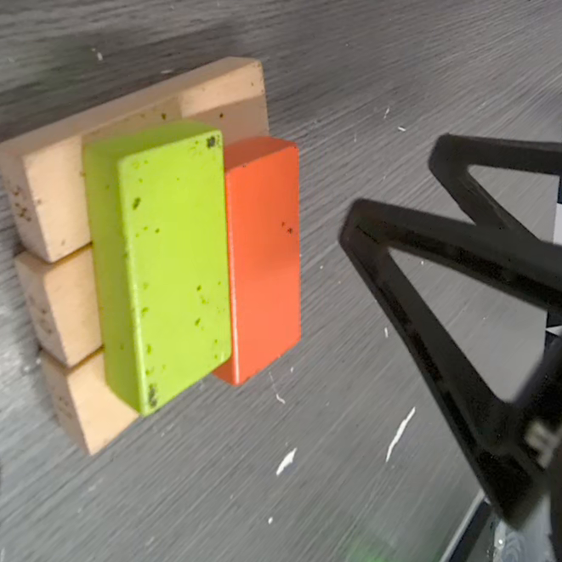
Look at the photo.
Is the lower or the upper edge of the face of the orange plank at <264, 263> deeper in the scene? the lower edge
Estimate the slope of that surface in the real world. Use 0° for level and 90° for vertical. 0°
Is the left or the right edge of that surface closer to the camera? the left edge
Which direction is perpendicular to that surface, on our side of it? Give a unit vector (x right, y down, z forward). x=0.76, y=0.30, z=-0.58
